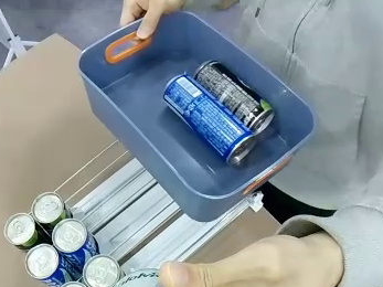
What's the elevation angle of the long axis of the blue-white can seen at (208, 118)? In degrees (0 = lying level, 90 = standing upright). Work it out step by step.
Ends: right (246, 155); left (168, 82)
Axis, left to right (right, down, forward): [0.66, 0.66, -0.37]
Up: [0.01, -0.53, -0.85]
Result: 1°
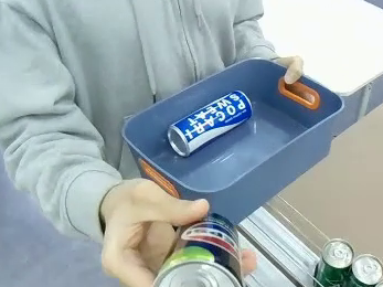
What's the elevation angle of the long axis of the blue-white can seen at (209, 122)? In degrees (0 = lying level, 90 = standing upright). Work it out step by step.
Ends: left (169, 144); right (250, 101)
Axis, right to left (right, down, forward): [-0.80, 0.45, -0.41]
Up: [-0.12, -0.70, -0.71]
Result: 4°
